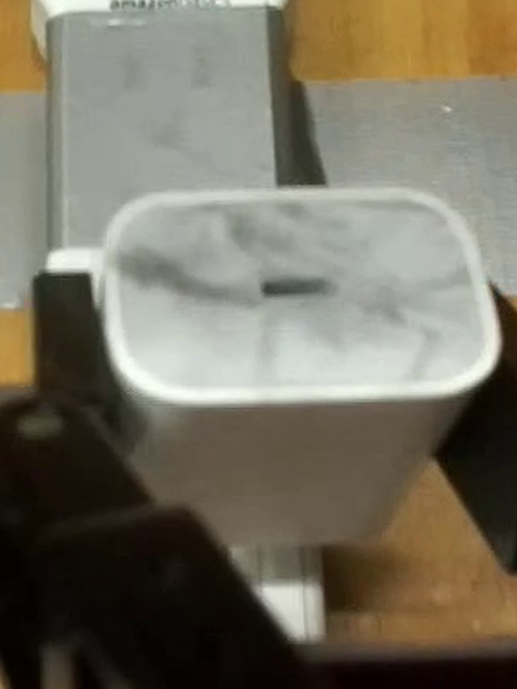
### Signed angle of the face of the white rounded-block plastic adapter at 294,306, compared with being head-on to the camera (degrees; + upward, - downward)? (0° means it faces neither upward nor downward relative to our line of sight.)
29

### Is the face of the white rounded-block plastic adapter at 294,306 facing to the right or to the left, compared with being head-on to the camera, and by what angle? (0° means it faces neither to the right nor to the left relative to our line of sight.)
To the right by 11°.

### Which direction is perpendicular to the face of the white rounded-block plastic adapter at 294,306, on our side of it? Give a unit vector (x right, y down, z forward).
x=0.15, y=-0.46, z=-0.88

